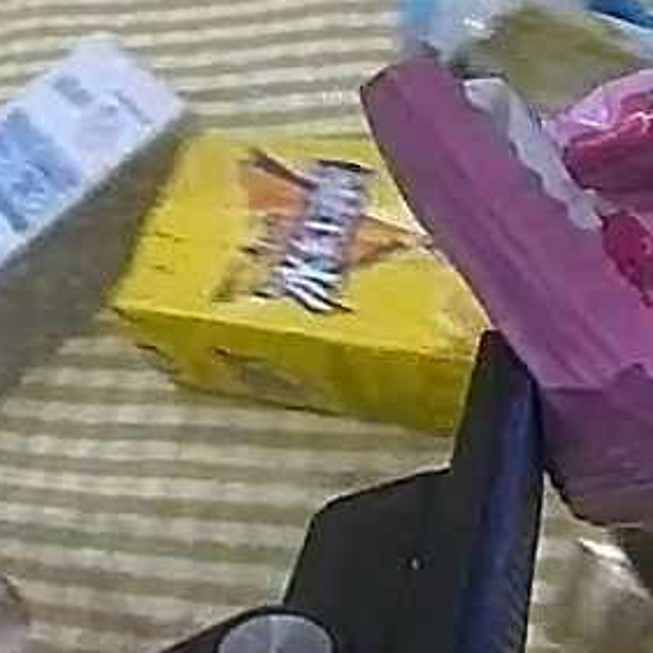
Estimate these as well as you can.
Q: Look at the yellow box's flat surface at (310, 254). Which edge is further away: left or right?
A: Left
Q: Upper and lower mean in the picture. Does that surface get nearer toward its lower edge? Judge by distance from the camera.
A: Yes
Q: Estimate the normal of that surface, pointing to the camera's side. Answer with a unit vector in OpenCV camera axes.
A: x=-0.40, y=-0.55, z=-0.73
